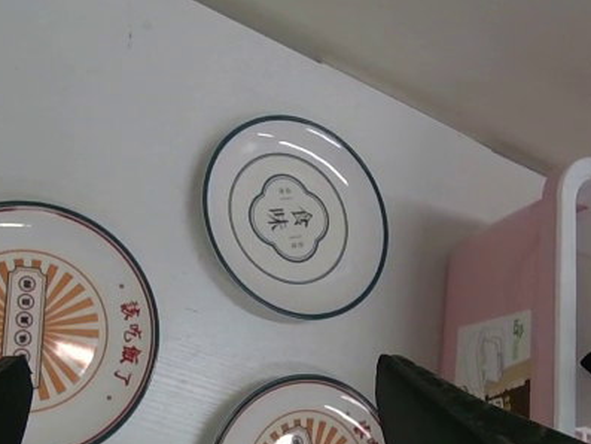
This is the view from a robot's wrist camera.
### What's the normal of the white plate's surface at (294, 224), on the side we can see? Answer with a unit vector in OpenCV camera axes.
x=0.50, y=-0.29, z=-0.81

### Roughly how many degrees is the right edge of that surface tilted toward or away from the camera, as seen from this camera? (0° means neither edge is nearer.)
32 degrees away.

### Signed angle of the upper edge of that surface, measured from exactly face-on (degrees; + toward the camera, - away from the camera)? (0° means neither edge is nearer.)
-19

